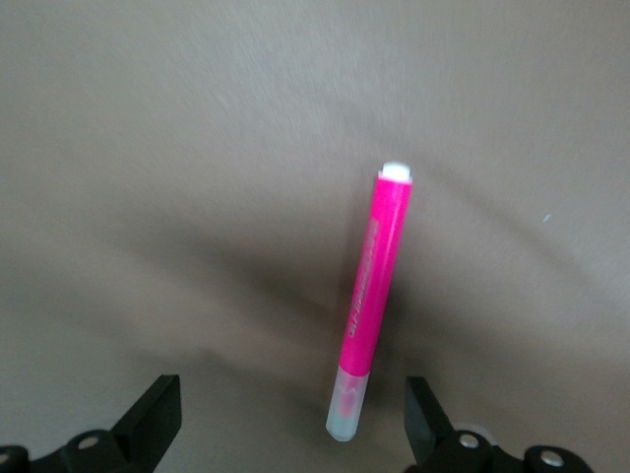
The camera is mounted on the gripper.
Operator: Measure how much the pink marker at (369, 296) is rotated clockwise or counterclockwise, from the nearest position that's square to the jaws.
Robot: Clockwise by 11 degrees
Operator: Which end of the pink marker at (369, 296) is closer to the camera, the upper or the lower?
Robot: The upper end
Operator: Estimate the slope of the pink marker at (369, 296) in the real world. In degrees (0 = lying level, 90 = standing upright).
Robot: 1 degree
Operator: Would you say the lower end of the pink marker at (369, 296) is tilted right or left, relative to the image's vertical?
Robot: Left
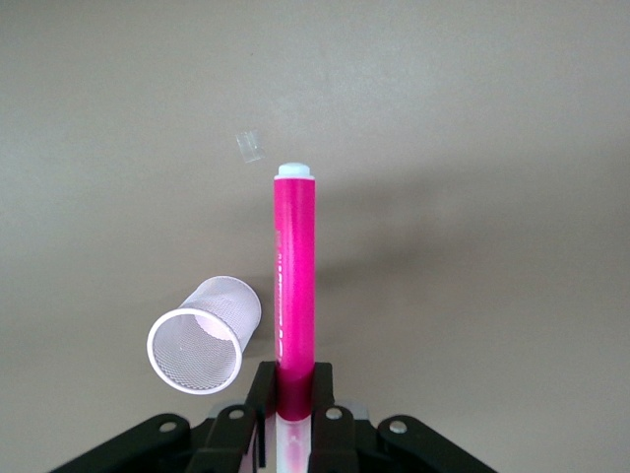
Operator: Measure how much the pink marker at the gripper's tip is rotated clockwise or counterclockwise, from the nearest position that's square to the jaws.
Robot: Clockwise by 2 degrees
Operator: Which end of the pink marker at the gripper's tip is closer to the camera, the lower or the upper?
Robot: The upper end
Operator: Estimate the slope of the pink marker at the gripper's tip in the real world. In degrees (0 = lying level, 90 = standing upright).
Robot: 8 degrees
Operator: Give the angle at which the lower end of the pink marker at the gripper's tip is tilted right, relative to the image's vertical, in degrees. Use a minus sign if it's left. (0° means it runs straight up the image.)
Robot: 0
